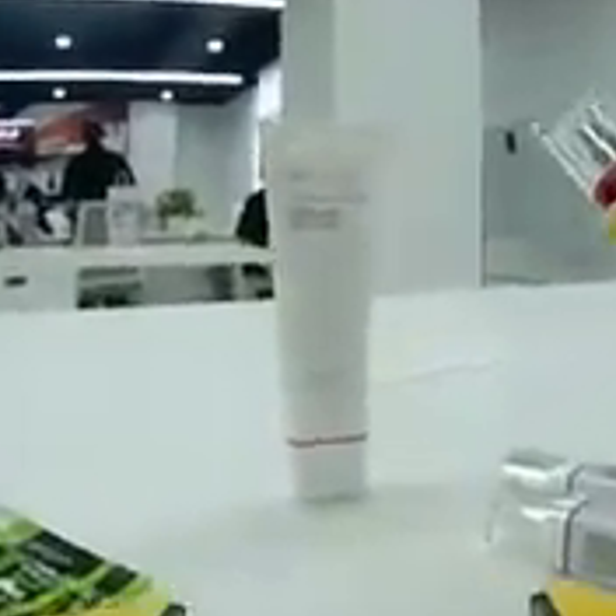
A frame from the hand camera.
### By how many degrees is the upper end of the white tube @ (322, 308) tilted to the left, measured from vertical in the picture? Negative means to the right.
2

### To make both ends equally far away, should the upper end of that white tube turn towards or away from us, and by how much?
turn it 7 deg away from us

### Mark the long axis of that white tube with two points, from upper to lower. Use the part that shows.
(317, 119) and (328, 498)

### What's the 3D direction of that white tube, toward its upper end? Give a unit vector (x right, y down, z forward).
[-0.03, -0.99, -0.12]

